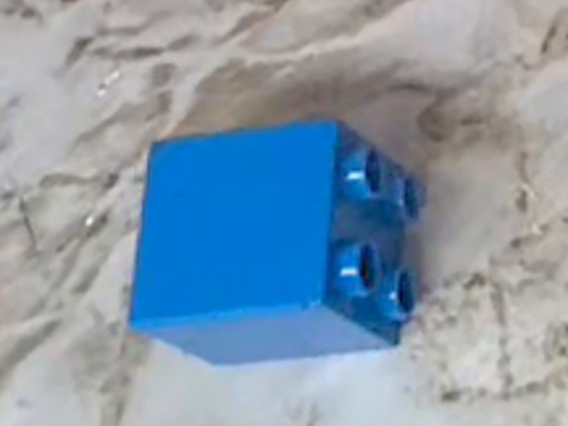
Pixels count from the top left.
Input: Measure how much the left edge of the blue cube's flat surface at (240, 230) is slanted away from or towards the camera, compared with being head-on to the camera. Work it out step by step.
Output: Normal (right, down, forward): [-0.47, -0.28, -0.84]
Result: Away from the camera by 31°.
